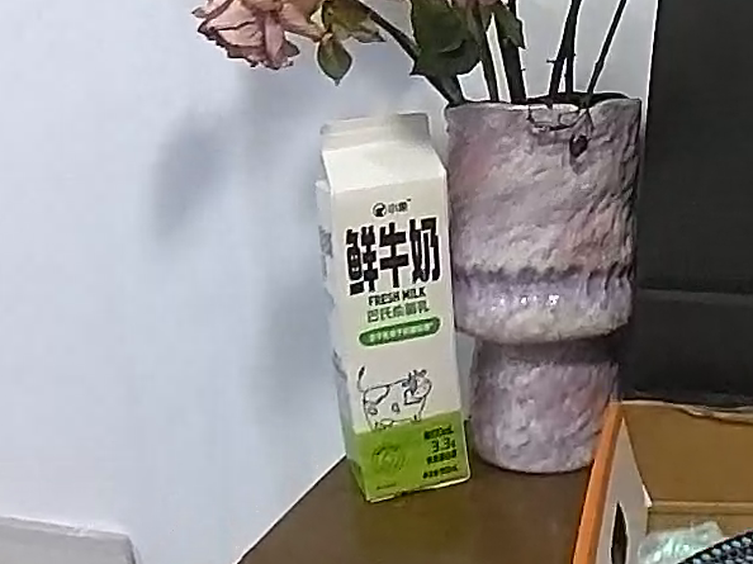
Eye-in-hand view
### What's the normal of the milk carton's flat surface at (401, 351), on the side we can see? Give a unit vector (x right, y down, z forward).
(0.17, 0.18, -0.97)

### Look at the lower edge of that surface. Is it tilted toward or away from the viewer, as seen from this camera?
away from the viewer

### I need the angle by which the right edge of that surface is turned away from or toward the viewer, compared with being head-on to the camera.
12° away from the viewer

